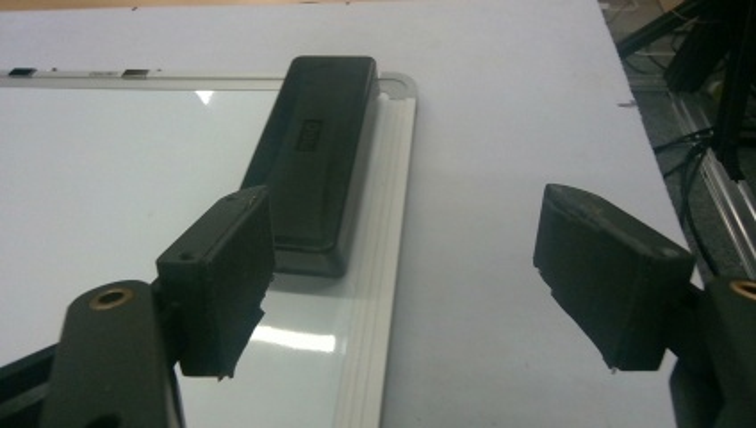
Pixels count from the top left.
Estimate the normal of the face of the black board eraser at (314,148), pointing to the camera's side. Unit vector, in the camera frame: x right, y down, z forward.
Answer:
(-0.07, -0.55, -0.83)
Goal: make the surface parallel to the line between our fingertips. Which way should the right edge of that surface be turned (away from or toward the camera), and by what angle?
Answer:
turn it away from the camera by 5°
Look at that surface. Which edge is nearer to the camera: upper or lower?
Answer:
lower
